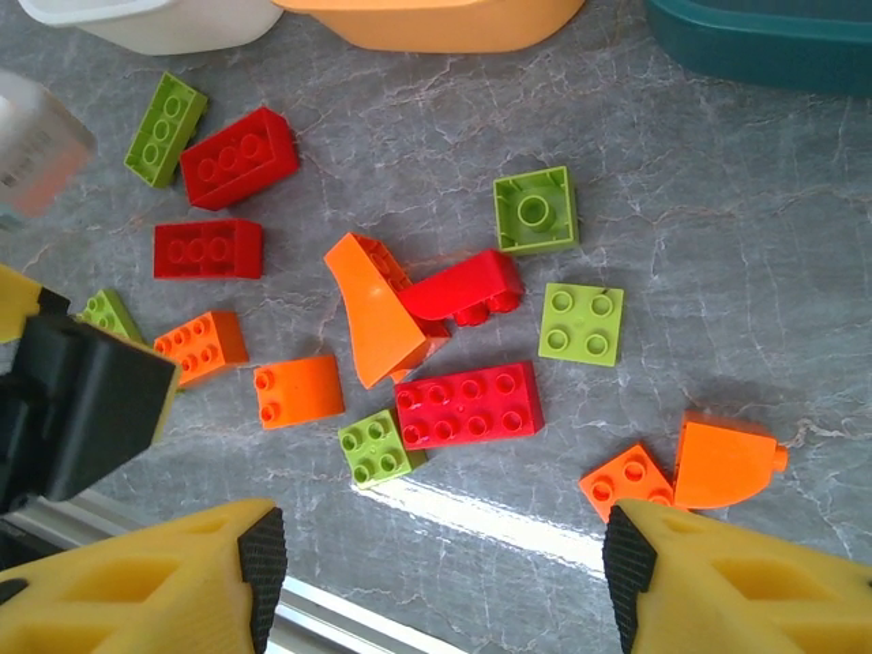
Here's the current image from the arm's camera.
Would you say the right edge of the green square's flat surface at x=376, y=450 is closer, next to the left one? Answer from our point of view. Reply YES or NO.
YES
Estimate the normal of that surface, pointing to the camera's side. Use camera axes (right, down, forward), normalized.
(-0.38, -0.04, -0.92)
